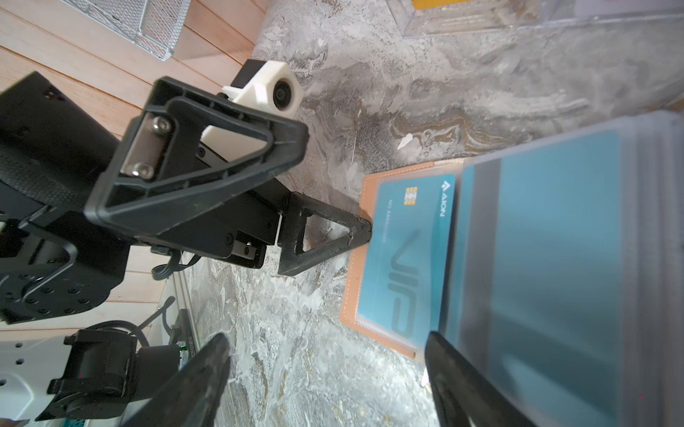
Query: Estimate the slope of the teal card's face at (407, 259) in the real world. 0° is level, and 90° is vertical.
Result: 8°
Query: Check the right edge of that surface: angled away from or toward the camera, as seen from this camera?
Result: toward
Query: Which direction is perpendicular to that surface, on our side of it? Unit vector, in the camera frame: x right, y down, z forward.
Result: x=-0.78, y=-0.23, z=-0.58
